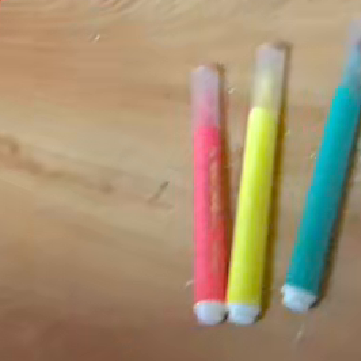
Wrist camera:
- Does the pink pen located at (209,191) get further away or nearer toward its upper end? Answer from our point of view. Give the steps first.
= Ends: upper (206,65); lower (213,323)
Axis, lower to upper (right, down, forward): [0.00, -0.84, 0.55]
Result: Further away.
